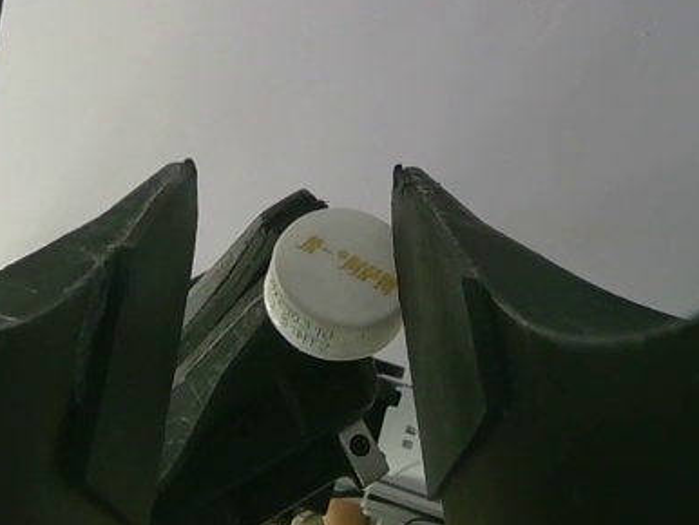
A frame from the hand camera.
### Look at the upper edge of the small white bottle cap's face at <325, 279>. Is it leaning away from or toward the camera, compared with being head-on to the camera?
Away

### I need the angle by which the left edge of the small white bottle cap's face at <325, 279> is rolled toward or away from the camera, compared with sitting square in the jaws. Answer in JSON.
{"direction": "away", "degrees": 1}

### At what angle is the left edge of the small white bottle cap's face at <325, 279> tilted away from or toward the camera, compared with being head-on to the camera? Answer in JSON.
{"direction": "none", "degrees": 0}

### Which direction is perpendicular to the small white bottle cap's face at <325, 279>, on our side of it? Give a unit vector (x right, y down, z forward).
x=0.03, y=-0.50, z=-0.87

